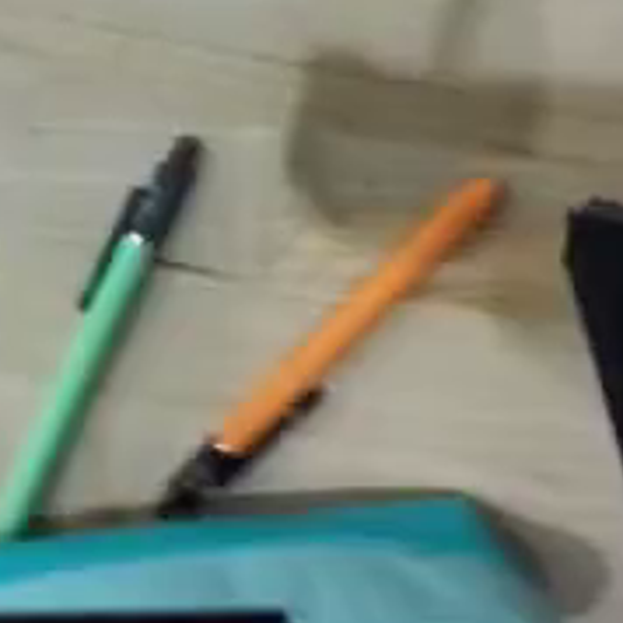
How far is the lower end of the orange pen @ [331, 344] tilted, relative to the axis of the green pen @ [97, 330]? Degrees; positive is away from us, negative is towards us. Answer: -1
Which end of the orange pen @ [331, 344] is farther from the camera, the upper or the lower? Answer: lower
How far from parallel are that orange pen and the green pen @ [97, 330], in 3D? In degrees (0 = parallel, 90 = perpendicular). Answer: 17 degrees
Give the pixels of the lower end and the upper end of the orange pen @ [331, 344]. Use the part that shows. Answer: [165, 515] and [493, 178]
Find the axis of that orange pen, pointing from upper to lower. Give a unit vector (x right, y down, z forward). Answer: (-0.66, 0.68, 0.33)
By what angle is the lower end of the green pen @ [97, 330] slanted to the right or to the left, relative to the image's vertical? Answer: 24 degrees left
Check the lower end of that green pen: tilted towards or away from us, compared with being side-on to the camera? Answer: away
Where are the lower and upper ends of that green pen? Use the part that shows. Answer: [5, 538] and [184, 134]
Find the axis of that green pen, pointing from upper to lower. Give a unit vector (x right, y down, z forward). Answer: (-0.42, 0.85, 0.33)
